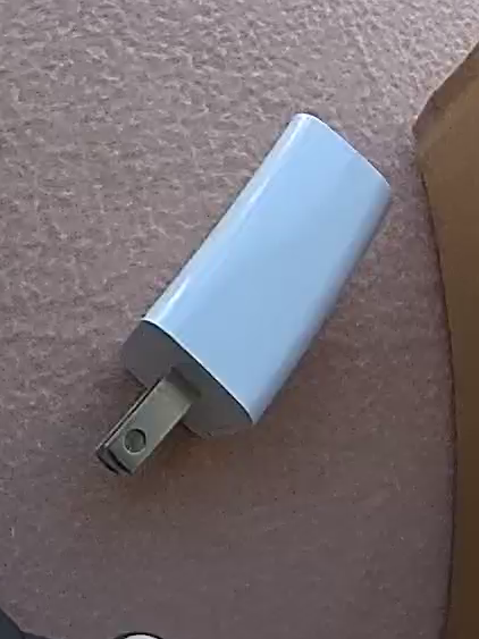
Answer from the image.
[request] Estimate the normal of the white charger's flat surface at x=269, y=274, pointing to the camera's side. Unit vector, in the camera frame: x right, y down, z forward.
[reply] [0.30, -0.22, -0.93]
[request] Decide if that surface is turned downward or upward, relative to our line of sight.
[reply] upward
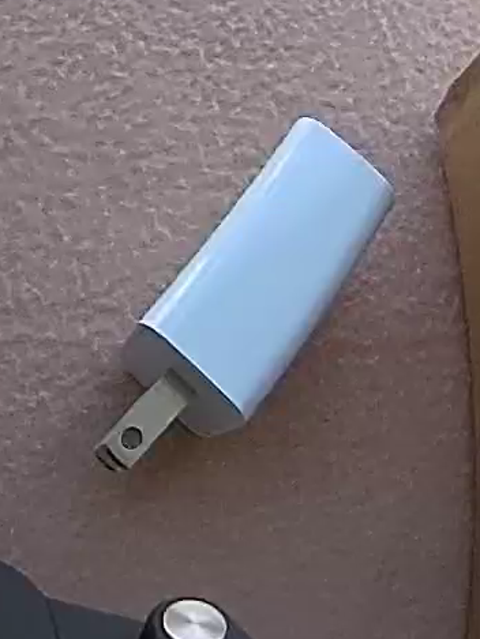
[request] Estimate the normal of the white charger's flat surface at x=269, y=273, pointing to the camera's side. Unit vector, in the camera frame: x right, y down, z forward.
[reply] [0.27, -0.22, -0.94]
